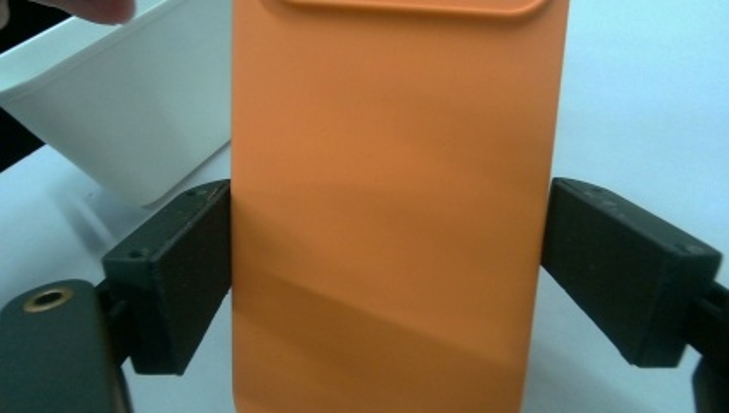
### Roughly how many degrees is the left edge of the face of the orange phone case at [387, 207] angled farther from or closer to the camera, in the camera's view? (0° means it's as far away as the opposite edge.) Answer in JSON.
{"direction": "farther", "degrees": 2}

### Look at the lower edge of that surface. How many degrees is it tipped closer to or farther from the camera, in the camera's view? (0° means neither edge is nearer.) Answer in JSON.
{"direction": "farther", "degrees": 5}

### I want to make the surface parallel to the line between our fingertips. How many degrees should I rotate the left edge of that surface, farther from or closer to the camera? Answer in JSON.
{"turn": "closer", "degrees": 6}

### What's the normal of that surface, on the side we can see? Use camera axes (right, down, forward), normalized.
(-0.10, 0.09, -0.99)

